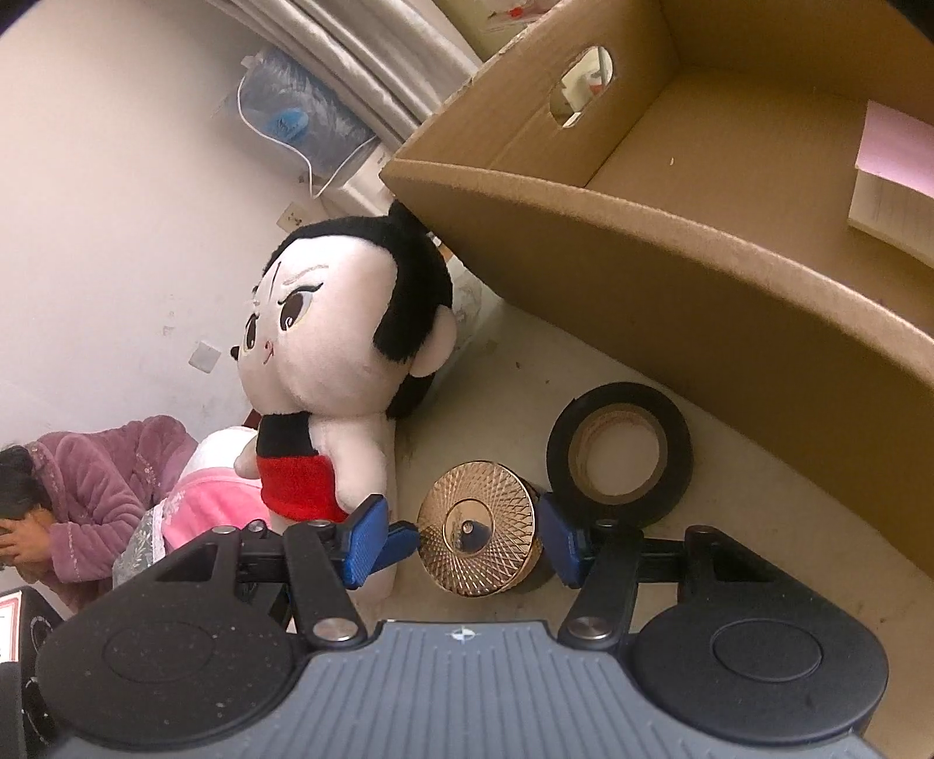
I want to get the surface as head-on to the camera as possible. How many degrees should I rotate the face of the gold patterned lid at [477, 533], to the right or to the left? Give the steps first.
Normal (right, down, forward): (-0.52, -0.29, -0.80)
Result: turn it 30 degrees to the right
